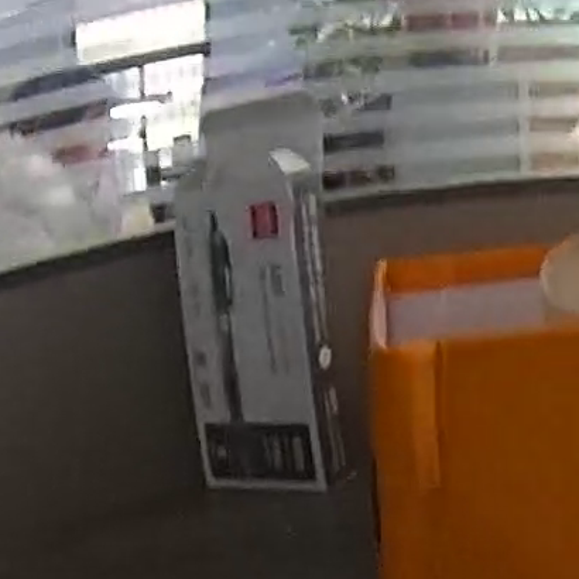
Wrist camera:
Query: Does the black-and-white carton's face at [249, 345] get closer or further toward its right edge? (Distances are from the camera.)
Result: Closer
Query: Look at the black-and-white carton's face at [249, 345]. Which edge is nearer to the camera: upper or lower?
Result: Upper
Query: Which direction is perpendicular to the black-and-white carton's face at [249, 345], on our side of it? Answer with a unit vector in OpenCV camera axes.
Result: [-0.60, 0.19, -0.78]
